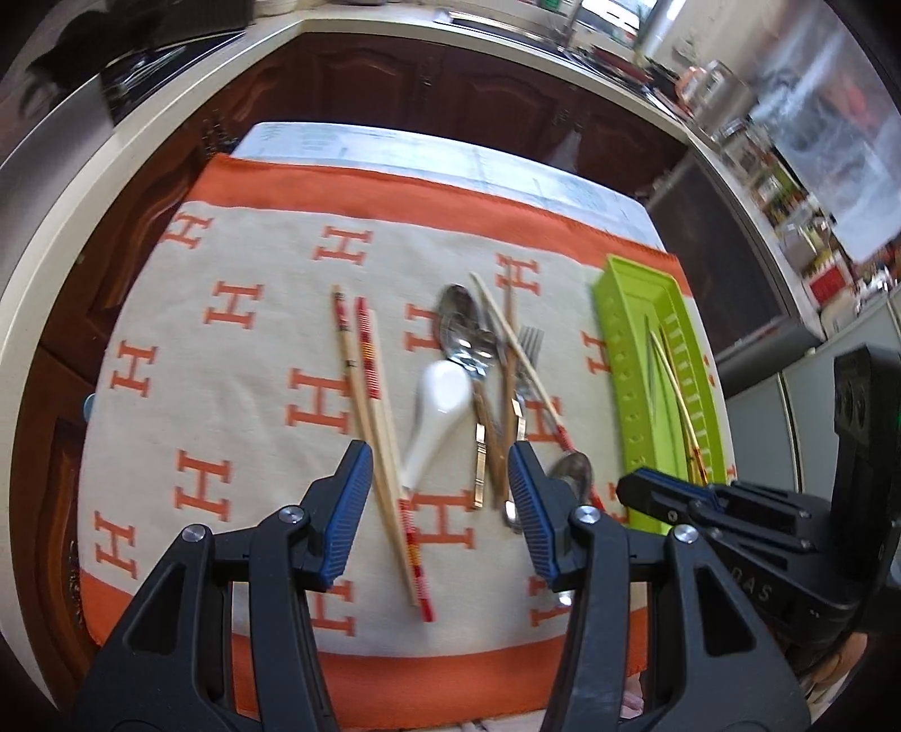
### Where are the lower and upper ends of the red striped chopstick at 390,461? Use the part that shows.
432,621 and 359,297

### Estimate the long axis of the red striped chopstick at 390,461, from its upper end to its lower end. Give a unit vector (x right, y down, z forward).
(0.25, 0.90, -0.36)

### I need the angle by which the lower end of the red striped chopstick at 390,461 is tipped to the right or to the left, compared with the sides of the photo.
Right by 13 deg

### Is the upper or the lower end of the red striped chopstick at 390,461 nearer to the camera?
Lower

